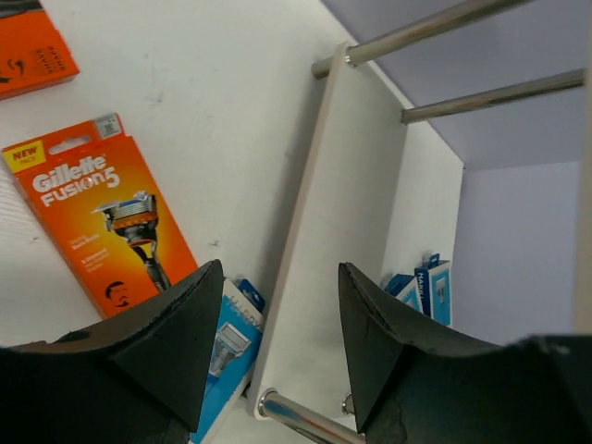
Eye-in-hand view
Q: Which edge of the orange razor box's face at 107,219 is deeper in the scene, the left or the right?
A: Right
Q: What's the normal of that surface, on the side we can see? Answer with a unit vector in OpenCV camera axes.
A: x=0.72, y=-0.02, z=-0.70
